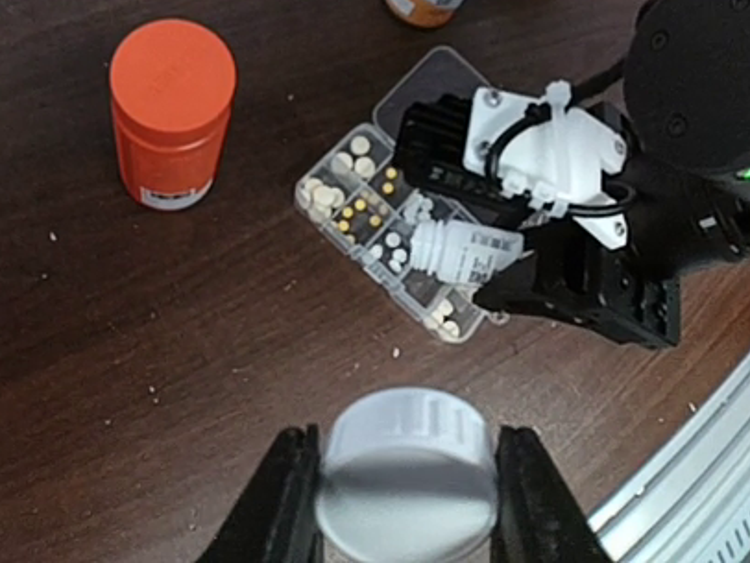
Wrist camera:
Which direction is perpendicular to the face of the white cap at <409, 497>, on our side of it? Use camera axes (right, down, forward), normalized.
x=-0.09, y=0.29, z=-0.95
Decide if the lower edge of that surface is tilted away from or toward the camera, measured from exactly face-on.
away
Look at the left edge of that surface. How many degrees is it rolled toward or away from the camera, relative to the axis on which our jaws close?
away by 3°
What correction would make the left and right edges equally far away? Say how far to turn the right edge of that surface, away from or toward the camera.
turn it away from the camera by 3°
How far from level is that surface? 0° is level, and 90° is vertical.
37°
